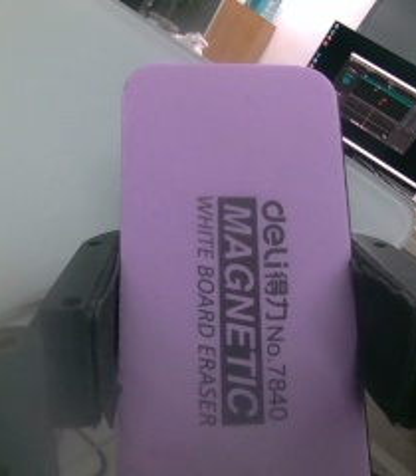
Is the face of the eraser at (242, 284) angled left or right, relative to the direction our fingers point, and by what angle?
0 deg.
